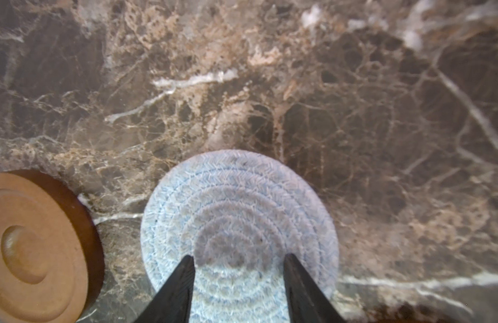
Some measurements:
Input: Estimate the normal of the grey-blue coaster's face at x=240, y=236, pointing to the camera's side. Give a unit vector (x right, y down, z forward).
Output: x=-0.07, y=0.12, z=-0.99
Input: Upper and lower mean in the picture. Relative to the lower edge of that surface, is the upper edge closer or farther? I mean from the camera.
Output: closer
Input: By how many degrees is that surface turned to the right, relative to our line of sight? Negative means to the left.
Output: -8
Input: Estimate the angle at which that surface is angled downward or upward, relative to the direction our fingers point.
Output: 19 degrees up
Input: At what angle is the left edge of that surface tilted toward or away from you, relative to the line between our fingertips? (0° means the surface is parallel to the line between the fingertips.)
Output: 7 degrees away
